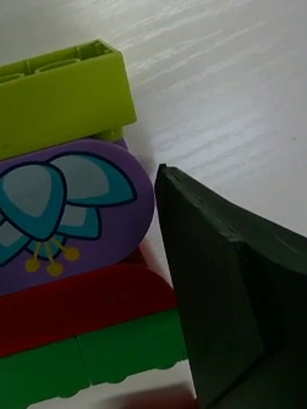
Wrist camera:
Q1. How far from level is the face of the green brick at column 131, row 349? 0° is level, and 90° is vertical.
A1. 5°

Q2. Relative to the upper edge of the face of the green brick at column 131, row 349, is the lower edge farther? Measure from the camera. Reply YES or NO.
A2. YES

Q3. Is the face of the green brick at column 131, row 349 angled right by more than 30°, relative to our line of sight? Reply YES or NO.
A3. NO

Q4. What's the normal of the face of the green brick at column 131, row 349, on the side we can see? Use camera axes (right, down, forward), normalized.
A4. (0.22, 0.48, -0.85)

